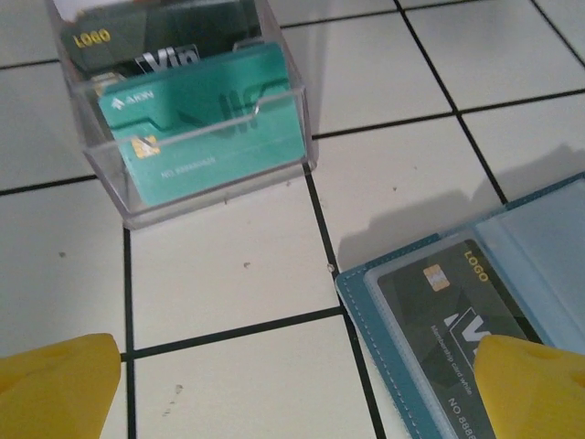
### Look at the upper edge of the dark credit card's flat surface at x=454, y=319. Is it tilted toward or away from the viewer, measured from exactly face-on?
away

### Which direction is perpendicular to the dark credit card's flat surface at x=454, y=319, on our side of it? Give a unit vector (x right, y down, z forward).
(0.02, -0.43, -0.90)

